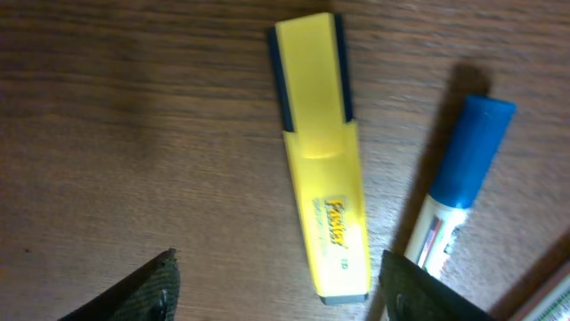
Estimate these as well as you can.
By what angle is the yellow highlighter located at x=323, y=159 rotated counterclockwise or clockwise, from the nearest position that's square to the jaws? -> 11 degrees counterclockwise
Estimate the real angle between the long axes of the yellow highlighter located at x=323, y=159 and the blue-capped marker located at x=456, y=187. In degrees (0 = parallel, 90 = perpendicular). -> 20 degrees
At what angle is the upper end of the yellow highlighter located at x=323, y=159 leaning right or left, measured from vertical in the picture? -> 8 degrees left
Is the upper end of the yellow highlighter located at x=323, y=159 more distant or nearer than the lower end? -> nearer
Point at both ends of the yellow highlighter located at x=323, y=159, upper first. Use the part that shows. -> x=303, y=17 and x=344, y=303
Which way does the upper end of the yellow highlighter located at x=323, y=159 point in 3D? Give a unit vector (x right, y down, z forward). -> [-0.18, -0.90, -0.40]
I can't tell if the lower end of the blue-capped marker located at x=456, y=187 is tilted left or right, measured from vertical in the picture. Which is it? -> left
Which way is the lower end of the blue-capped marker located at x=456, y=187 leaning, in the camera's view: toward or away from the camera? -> away from the camera
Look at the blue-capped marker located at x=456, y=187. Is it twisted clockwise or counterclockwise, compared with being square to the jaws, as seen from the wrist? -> clockwise
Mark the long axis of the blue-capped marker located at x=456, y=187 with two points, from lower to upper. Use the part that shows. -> x=419, y=268 and x=495, y=99
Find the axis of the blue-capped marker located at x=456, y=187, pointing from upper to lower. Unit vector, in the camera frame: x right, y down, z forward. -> [-0.17, 0.91, 0.38]
